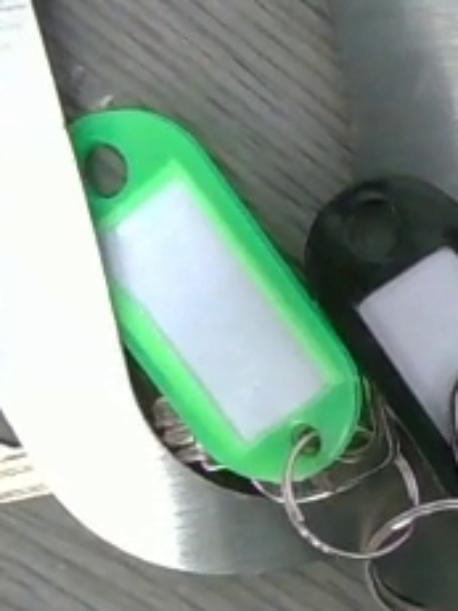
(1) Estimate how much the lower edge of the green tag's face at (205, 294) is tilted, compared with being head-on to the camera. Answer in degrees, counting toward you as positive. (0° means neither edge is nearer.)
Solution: -3
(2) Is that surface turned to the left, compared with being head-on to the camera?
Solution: Yes.
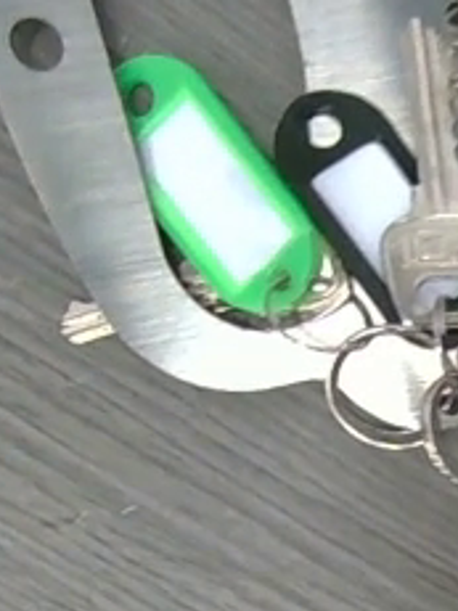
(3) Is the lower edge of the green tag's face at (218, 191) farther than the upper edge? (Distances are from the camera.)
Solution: No.
